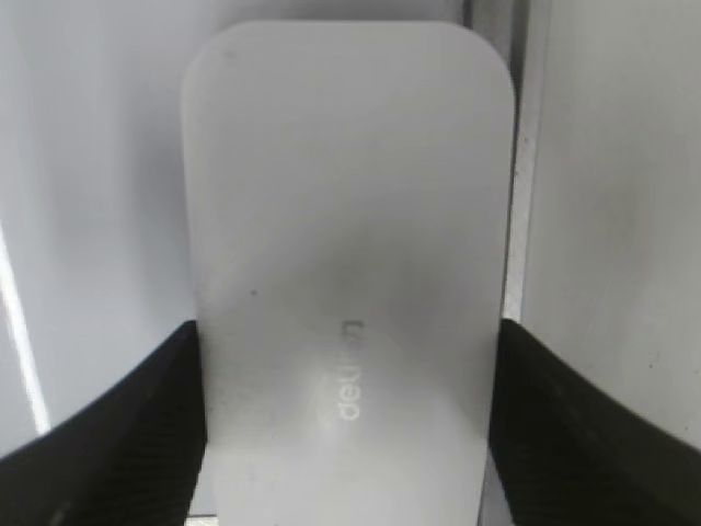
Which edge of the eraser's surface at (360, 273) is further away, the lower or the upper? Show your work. Normal (right, down, forward): [0.04, 0.25, -0.97]
Result: The lower edge
